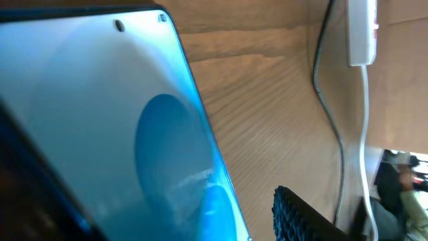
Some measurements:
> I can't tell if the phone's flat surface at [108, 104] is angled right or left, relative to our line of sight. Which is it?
right
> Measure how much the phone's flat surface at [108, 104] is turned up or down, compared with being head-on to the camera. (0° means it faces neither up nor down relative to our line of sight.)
5 degrees up
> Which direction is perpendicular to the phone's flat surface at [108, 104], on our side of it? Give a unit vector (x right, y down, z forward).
[0.78, -0.03, -0.63]
